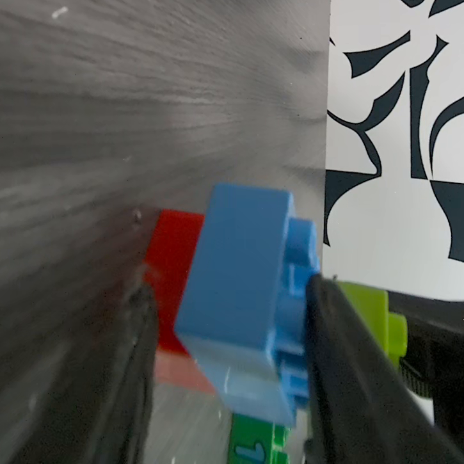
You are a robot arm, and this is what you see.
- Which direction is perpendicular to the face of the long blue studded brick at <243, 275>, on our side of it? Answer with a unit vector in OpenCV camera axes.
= x=-0.13, y=-0.35, z=-0.93
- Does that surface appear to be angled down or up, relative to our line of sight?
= Up
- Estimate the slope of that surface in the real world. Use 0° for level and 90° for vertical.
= 86°
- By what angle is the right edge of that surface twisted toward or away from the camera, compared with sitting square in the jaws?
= 8° toward the camera
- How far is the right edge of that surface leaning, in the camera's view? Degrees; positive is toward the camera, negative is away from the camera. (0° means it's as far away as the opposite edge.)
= 6
